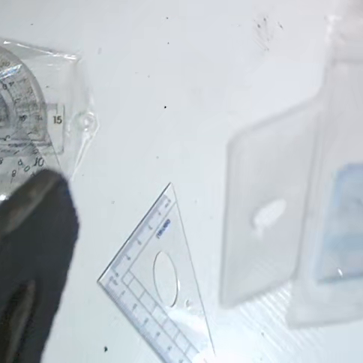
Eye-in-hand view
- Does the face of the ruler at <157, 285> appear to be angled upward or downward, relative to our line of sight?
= Up.
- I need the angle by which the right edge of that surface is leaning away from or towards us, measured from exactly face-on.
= Away by 30°.
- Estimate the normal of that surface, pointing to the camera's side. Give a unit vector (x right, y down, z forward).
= [0.51, -0.28, -0.81]
